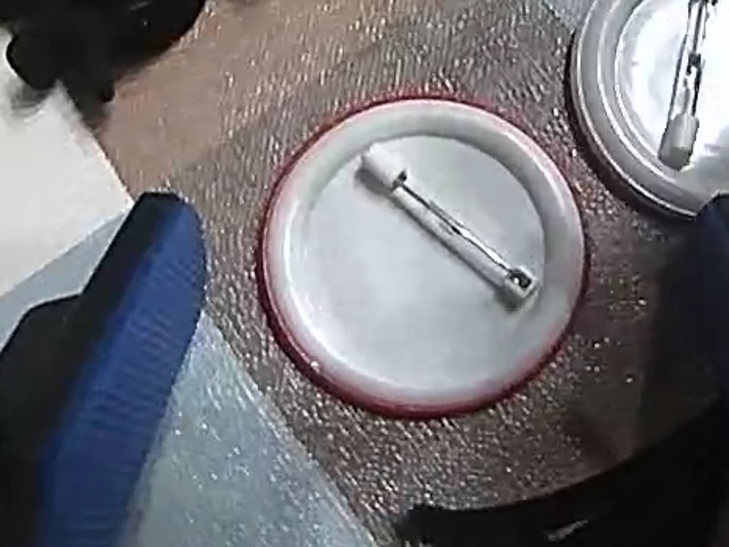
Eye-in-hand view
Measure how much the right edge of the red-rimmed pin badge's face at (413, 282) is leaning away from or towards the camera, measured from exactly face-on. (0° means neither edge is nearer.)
2 deg towards the camera
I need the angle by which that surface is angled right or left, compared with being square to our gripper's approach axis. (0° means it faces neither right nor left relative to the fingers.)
1 deg left
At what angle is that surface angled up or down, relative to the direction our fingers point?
41 deg up
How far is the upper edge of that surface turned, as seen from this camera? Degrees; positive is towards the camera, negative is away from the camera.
-8
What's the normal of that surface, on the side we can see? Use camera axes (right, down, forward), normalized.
[-0.09, -0.14, -0.99]
